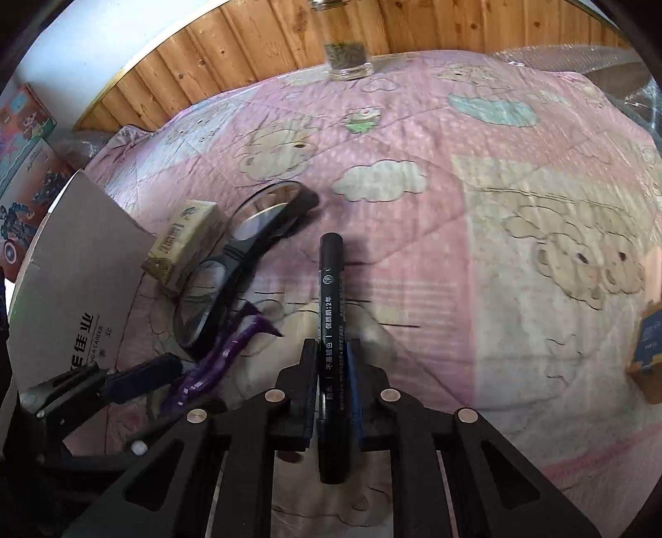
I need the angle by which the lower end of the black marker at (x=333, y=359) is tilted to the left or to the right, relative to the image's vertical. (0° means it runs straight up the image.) 2° to the right
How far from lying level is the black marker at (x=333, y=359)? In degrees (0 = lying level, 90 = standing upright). 1°
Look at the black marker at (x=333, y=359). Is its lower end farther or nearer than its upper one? nearer
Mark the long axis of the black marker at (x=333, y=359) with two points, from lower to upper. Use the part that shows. (x=336, y=484) and (x=329, y=232)
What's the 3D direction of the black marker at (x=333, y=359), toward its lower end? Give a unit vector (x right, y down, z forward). [0.03, 0.88, -0.48]
